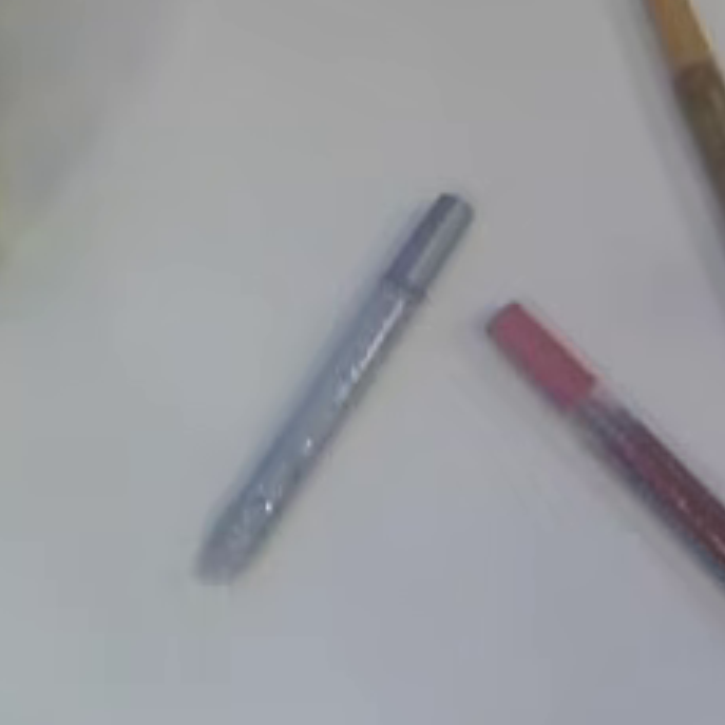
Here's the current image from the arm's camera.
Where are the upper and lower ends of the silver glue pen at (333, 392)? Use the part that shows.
(462, 198) and (207, 582)
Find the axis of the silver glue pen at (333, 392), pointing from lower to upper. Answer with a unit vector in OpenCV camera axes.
(0.52, -0.79, 0.32)
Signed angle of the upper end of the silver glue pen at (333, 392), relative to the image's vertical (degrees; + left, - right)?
-34
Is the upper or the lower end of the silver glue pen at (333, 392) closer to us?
Lower
